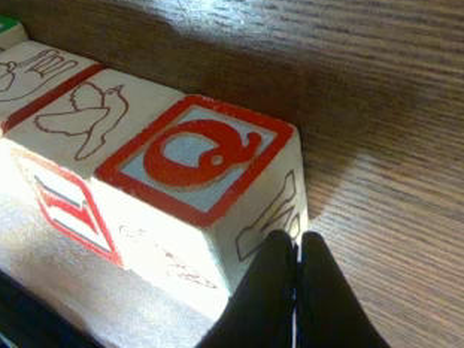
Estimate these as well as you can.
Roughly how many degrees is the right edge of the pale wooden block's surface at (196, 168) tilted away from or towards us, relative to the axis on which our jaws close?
towards by 4°
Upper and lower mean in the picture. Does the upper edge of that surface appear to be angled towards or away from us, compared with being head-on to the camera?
away
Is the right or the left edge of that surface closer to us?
right
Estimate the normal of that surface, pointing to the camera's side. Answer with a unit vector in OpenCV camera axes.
[-0.15, -0.68, -0.72]
